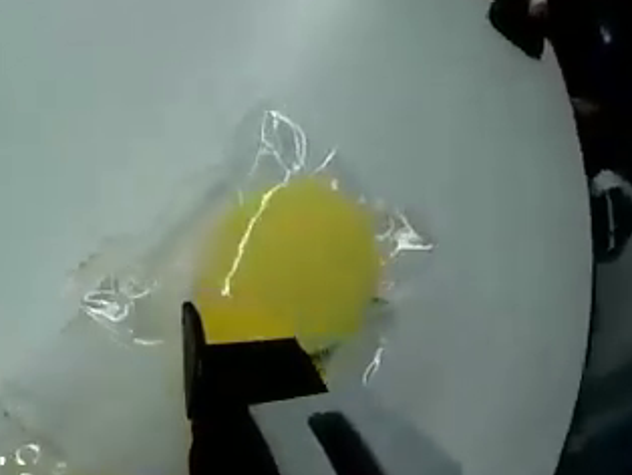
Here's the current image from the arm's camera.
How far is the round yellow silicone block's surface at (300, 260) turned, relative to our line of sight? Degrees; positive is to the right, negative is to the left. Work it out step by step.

Normal (right, down, forward): [0.43, -0.36, -0.83]
Result: 25

